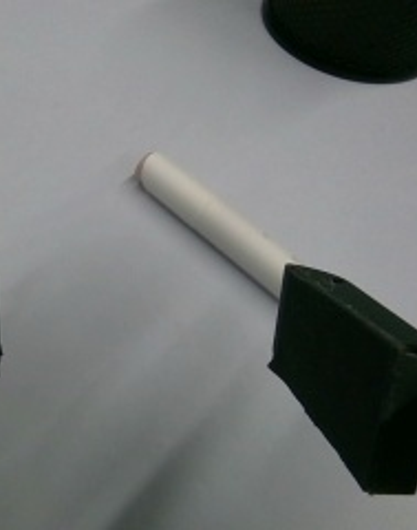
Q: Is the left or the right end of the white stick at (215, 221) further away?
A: The left end.
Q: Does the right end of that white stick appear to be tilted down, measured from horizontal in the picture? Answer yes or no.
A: Yes.
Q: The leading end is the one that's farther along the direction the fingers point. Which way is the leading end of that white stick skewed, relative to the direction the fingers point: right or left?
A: Left.
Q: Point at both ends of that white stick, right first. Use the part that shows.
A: (293, 284) and (141, 162)
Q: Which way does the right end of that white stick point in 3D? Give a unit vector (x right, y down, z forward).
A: x=0.74, y=0.64, z=-0.19
